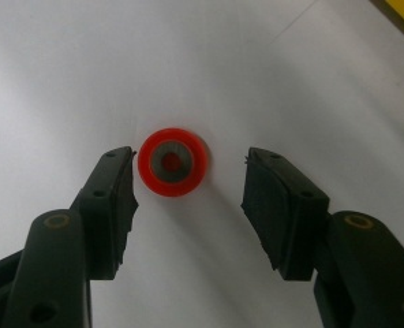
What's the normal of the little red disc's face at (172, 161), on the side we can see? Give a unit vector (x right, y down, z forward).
(0.07, -0.02, -1.00)
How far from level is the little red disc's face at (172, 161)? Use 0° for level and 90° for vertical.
2°
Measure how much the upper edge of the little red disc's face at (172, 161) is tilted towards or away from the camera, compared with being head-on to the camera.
1° away from the camera
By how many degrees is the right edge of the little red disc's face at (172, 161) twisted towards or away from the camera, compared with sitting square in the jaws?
3° towards the camera
